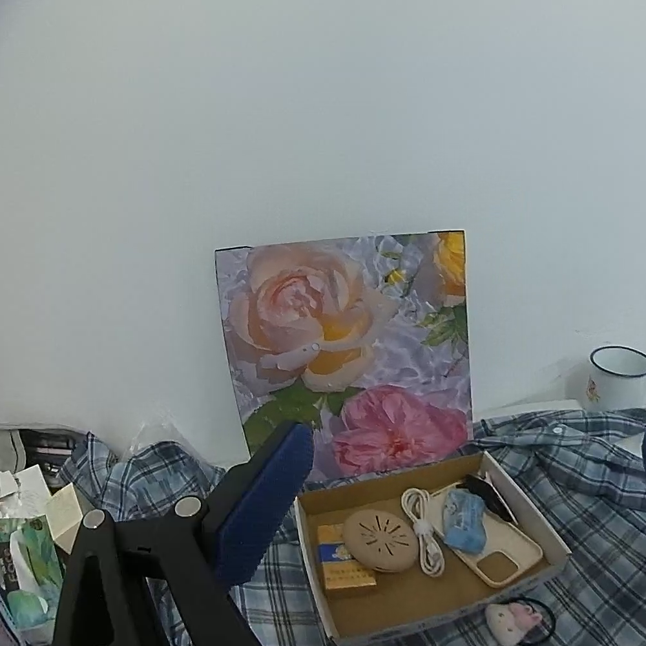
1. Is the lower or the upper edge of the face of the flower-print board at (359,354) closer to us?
the upper edge
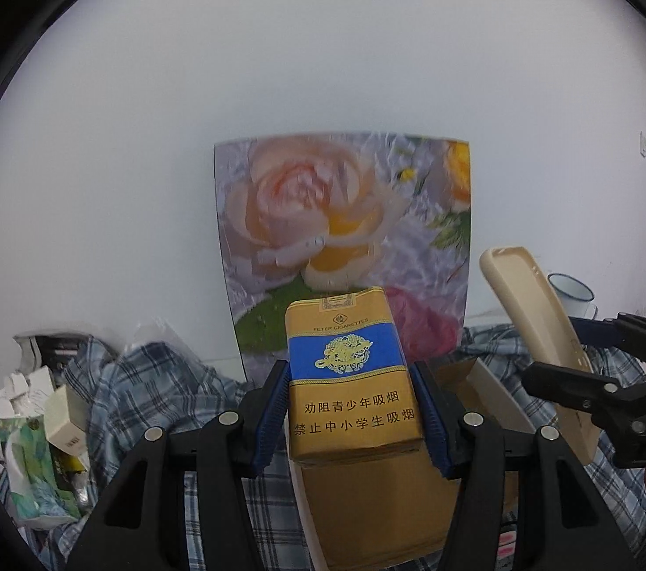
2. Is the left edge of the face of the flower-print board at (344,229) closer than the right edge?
yes
